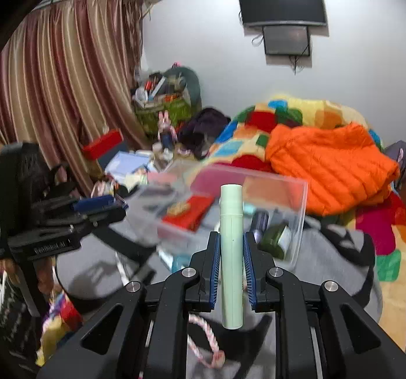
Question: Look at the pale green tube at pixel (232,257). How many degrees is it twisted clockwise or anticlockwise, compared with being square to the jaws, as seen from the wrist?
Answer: Anticlockwise by 1 degree.

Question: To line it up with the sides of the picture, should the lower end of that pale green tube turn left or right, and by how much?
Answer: Turn it left by 1 degree.

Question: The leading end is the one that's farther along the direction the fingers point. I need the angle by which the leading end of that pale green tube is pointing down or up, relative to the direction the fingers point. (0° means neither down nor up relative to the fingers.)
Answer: Up by 58 degrees.

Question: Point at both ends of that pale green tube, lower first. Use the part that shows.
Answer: (233,329) and (231,184)

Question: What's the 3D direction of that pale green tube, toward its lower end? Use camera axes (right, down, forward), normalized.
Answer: [-0.03, 0.95, -0.32]

